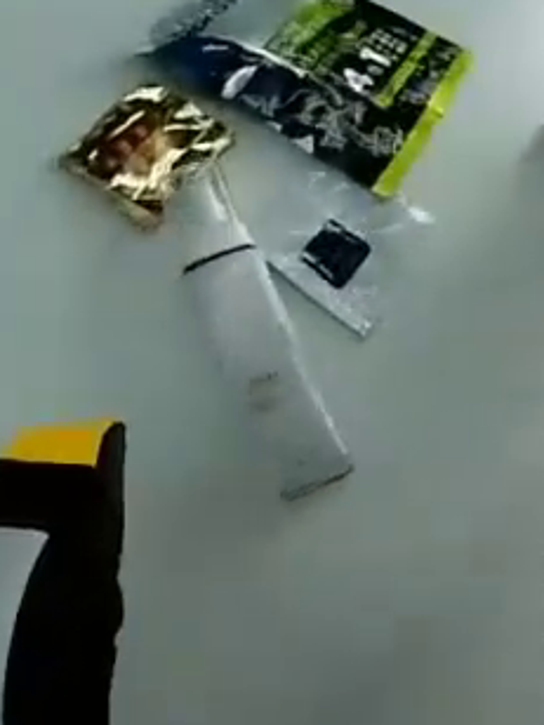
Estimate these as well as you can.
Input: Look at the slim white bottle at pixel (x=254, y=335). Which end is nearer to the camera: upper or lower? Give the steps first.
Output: Ends: lower (x=325, y=486); upper (x=192, y=180)
Axis, upper to lower (right, down, forward): x=0.39, y=0.90, z=-0.21
Result: Lower.
